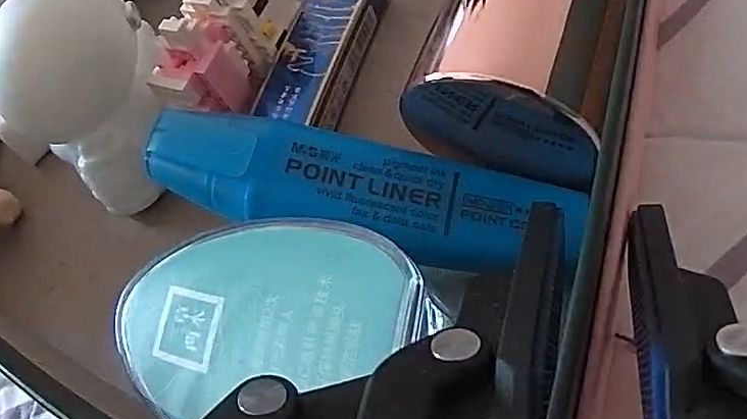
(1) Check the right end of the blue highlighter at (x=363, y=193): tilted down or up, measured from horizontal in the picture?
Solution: Down
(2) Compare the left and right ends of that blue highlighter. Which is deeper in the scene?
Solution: Left
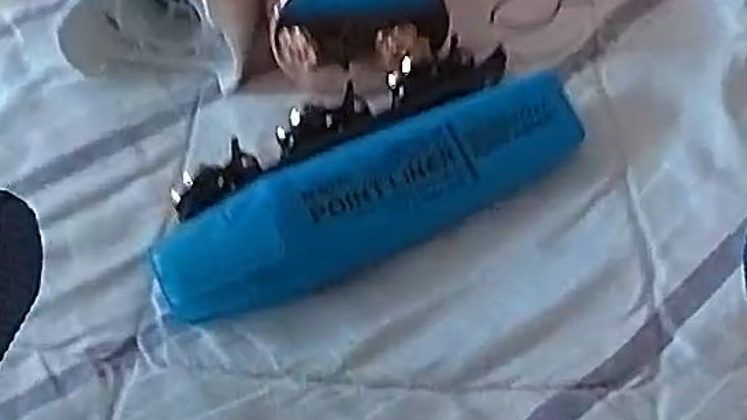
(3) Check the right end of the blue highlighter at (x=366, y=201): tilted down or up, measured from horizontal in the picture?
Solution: Up
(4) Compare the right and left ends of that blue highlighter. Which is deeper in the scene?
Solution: Right
